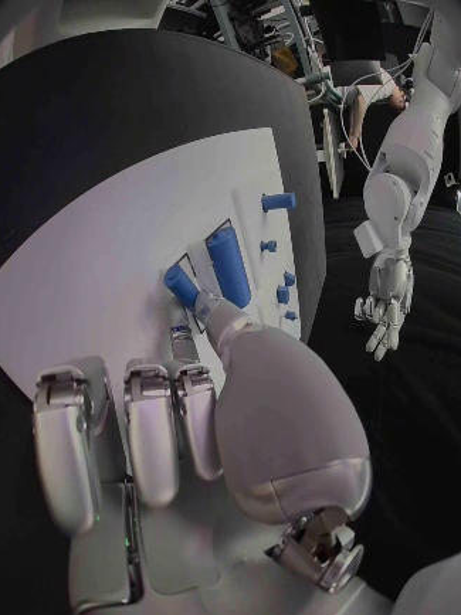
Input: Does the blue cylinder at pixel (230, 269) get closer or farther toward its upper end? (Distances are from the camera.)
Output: closer
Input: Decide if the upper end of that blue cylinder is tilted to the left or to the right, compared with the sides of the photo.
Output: left
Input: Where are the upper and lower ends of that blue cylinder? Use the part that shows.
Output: (217, 230) and (243, 307)
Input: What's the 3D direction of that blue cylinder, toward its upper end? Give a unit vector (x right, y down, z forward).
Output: (-0.35, -0.78, -0.52)
